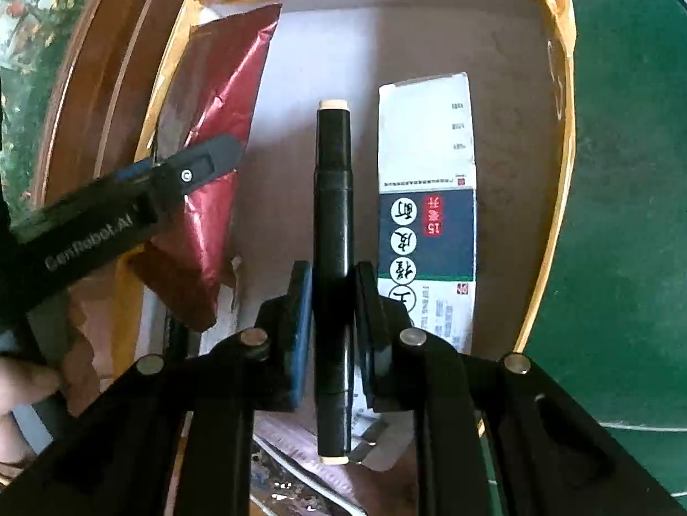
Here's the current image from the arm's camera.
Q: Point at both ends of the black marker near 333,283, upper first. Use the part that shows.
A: 332,99 and 333,463
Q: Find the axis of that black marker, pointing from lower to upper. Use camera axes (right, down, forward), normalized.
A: (-0.01, -1.00, 0.05)
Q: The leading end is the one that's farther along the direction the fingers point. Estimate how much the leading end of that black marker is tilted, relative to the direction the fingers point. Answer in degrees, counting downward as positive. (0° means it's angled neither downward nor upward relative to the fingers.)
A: -59
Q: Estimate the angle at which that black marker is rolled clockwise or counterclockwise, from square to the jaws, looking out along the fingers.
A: 0°
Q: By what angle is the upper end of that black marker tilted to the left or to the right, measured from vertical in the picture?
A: 0°
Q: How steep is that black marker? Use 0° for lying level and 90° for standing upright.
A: 5°
